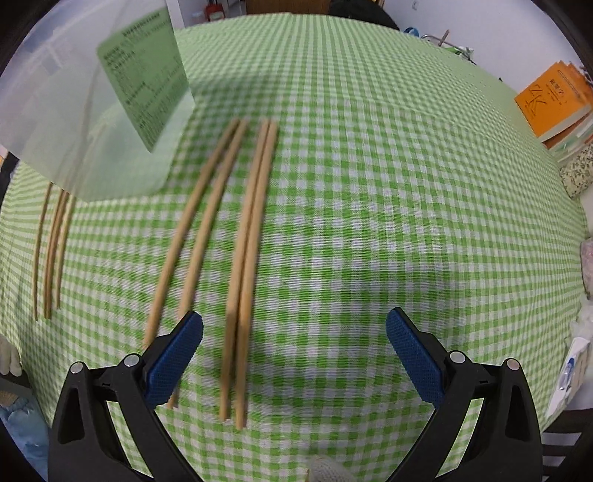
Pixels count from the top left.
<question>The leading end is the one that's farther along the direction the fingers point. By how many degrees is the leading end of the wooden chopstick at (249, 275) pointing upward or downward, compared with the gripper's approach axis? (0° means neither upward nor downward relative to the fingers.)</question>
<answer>59 degrees upward</answer>
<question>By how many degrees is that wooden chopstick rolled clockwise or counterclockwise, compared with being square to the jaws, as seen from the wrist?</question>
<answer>5 degrees clockwise</answer>
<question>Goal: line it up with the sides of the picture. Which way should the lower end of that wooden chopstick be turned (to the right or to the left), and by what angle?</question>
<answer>Turn it 7 degrees to the right</answer>
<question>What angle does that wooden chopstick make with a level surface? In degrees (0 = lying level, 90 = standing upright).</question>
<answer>0 degrees</answer>
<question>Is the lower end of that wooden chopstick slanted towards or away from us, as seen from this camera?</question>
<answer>Towards us</answer>
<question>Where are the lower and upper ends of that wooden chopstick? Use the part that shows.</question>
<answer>(238, 429) and (274, 122)</answer>
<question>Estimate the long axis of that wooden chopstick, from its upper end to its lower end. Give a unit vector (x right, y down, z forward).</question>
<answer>(-0.08, 0.95, -0.30)</answer>
